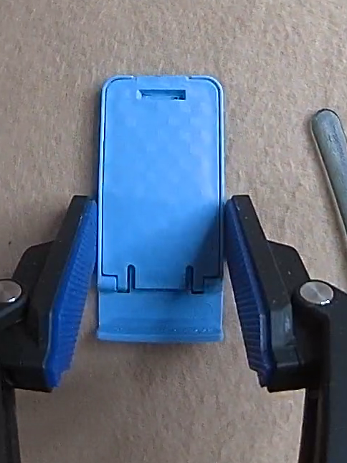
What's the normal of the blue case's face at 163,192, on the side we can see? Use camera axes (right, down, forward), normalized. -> x=0.01, y=0.06, z=-1.00
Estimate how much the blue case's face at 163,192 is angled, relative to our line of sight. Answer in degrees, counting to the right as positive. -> -1
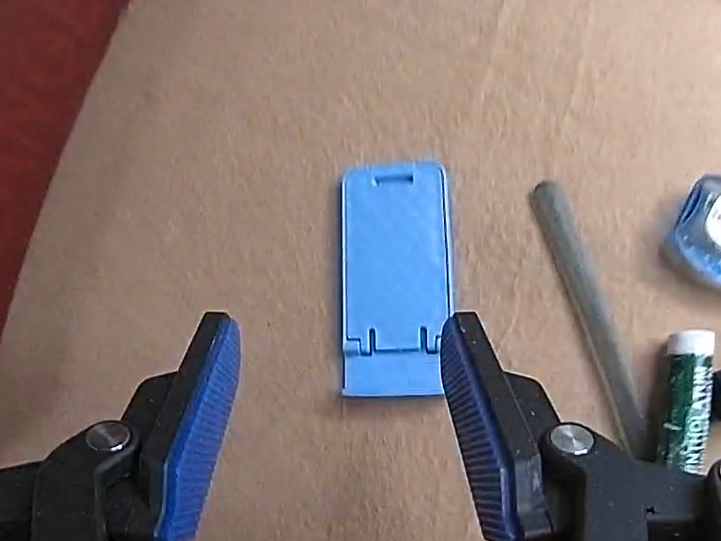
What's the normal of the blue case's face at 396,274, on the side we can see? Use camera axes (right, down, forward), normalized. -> x=-0.22, y=-0.17, z=-0.96
